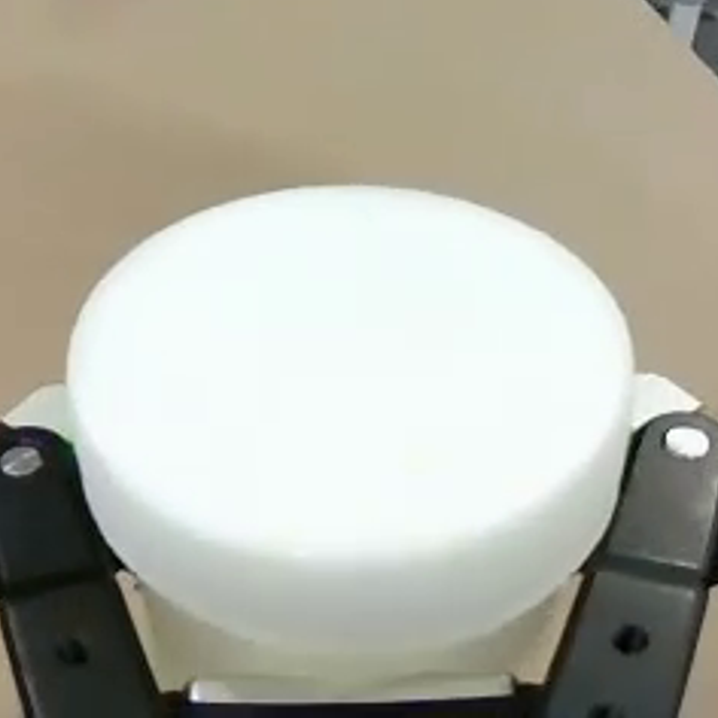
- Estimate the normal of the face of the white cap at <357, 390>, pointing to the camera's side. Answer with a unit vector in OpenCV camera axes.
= (0.00, -0.67, -0.74)
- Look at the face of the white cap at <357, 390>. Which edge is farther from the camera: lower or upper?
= Upper
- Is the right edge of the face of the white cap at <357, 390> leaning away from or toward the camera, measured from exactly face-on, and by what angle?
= 0 degrees
